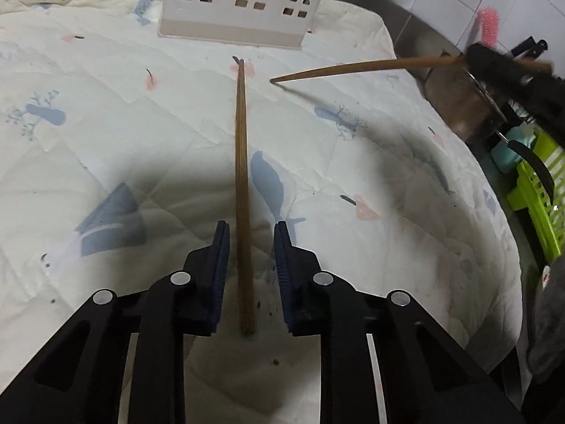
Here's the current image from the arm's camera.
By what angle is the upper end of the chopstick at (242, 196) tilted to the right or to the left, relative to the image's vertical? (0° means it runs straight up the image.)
2° to the left

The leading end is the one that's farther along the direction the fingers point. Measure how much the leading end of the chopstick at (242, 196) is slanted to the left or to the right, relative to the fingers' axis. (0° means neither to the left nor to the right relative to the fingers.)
3° to the left

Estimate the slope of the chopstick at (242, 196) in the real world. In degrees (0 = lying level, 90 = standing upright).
1°

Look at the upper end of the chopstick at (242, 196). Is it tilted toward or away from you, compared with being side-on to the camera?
away from me

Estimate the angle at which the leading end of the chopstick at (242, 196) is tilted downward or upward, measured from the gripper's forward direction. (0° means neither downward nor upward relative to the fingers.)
37° upward

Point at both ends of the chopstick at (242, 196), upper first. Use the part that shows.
(239, 56) and (247, 335)

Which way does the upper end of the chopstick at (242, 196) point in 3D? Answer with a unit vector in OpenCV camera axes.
[-0.11, -0.89, 0.45]

